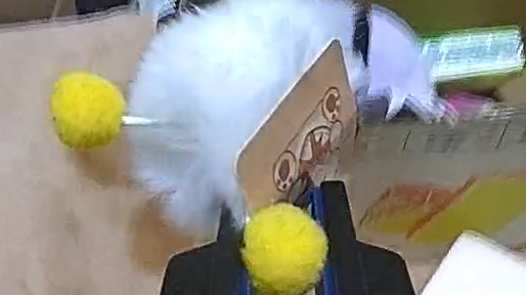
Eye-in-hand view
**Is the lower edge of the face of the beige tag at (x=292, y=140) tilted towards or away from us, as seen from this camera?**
Away.

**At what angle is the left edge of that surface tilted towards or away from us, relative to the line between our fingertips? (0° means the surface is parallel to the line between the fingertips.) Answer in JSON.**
{"direction": "towards", "degrees": 58}

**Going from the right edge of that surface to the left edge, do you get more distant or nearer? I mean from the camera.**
Nearer.

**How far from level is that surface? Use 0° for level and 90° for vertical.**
76°.

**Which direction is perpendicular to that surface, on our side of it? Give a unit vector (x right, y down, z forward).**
[0.83, 0.23, -0.50]

